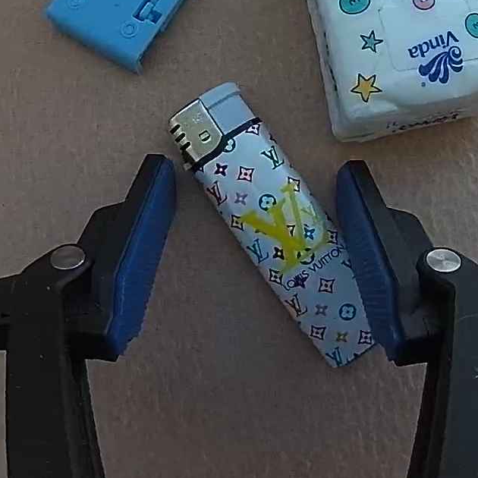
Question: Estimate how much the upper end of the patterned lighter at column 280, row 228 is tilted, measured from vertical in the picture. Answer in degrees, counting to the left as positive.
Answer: 31

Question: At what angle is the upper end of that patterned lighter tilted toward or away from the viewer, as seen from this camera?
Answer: Toward the viewer by 4 deg.

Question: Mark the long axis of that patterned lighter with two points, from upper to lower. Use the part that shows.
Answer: column 203, row 94 and column 361, row 356

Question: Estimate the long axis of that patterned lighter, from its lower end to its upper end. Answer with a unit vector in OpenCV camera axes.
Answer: [-0.49, -0.87, -0.04]

